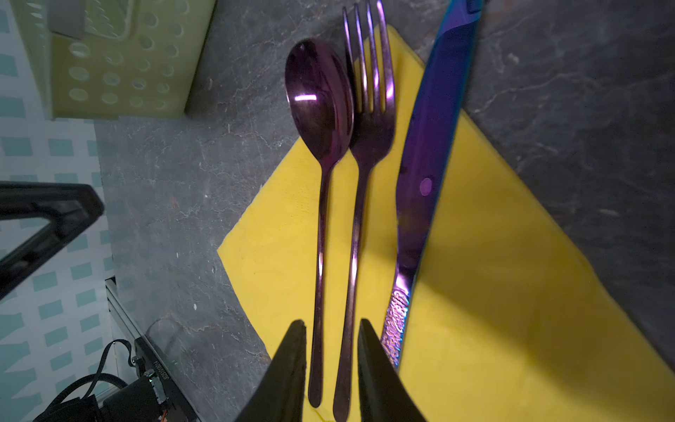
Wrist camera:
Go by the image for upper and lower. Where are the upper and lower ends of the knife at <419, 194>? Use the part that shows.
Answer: <454, 0> and <387, 365>
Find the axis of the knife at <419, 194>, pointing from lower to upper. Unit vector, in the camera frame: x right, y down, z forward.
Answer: x=0.11, y=-0.96, z=-0.27
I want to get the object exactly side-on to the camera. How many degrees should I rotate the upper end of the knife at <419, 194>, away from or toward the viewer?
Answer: turn it 14 deg away from the viewer
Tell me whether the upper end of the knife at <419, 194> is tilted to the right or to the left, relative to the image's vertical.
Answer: to the right
